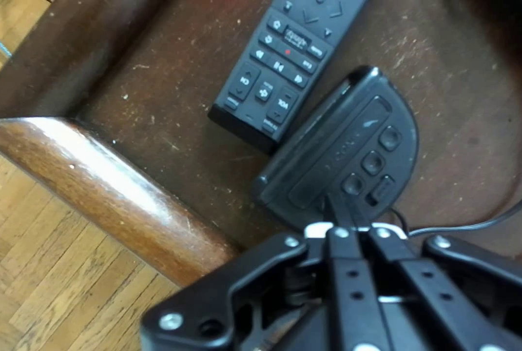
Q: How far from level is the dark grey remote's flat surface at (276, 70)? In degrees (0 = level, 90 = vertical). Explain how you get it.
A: Normal (right, down, forward): [-0.03, 0.12, -0.99]
Up: [0.01, 0.08, -1.00]
Result: 3°.
